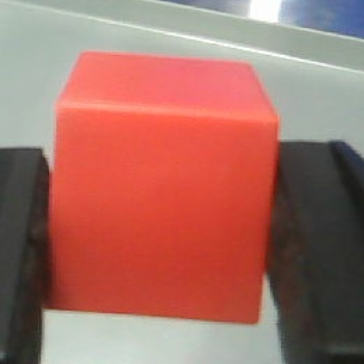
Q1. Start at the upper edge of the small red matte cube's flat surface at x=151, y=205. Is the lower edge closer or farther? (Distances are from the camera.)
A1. farther

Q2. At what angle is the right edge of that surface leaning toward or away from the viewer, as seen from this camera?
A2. away by 2°

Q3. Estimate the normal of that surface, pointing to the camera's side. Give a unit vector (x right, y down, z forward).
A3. x=0.08, y=0.46, z=-0.88

